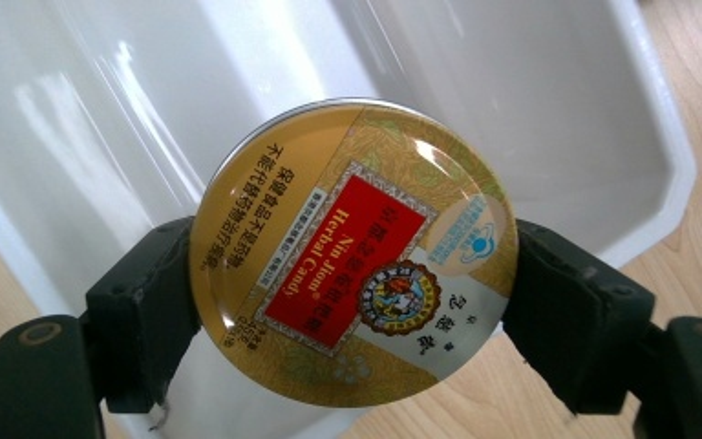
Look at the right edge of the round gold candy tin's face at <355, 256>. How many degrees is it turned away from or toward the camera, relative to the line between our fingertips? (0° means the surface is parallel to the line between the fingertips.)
0°
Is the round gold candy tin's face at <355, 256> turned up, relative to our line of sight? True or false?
false
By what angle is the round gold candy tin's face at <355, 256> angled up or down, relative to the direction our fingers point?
1° down
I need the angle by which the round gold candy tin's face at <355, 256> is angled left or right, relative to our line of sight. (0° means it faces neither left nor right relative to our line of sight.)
7° right
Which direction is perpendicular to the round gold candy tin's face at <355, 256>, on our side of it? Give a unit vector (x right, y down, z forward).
[0.10, 0.31, -0.95]
